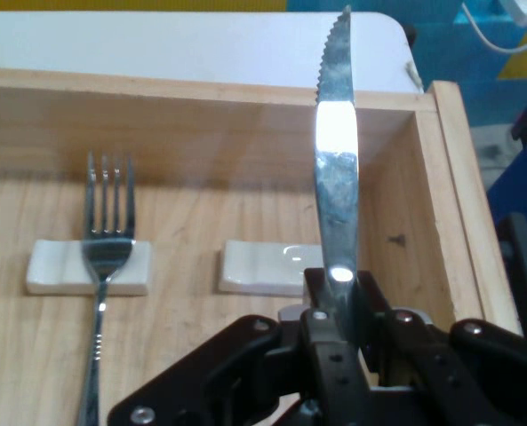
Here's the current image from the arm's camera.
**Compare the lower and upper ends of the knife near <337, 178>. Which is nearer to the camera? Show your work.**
Ends: upper <333, 7>; lower <341, 341>
Axis, lower to upper (right, down, forward): [0.01, -0.97, 0.25]
Result: Lower.

